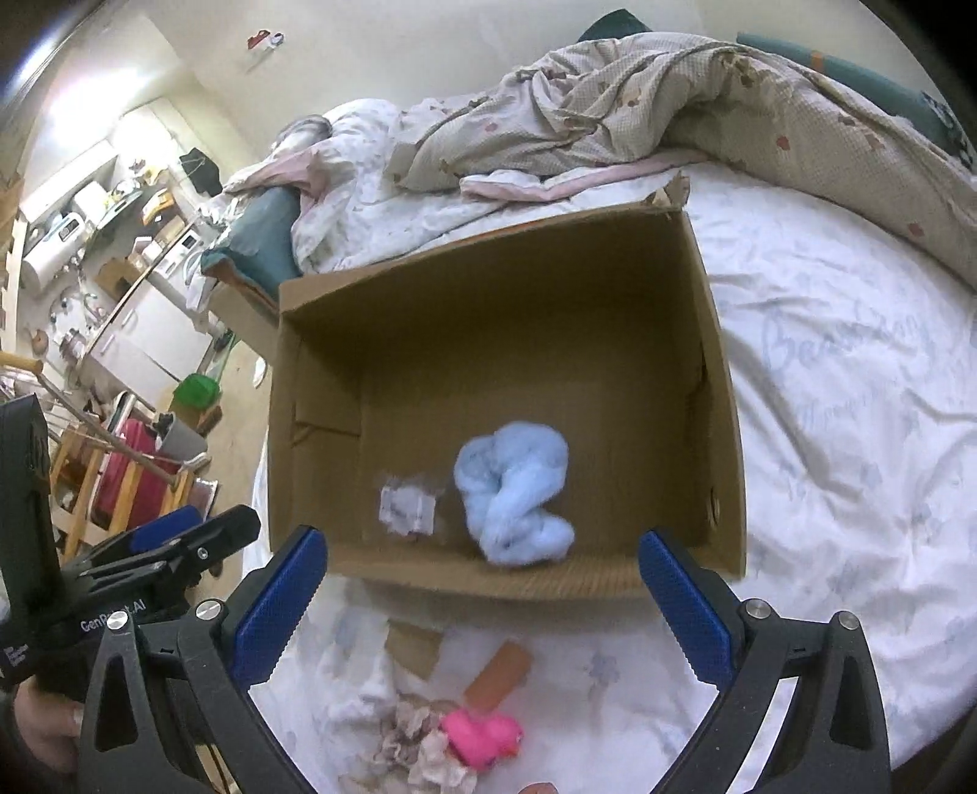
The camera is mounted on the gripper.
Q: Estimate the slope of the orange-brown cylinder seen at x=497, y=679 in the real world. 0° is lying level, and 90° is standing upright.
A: 1°
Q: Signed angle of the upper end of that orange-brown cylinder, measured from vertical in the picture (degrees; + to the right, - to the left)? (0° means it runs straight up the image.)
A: 40
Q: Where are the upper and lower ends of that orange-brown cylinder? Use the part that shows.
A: x=524, y=646 and x=469, y=711
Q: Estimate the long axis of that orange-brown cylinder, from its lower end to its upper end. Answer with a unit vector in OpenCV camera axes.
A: [0.57, -0.77, 0.28]
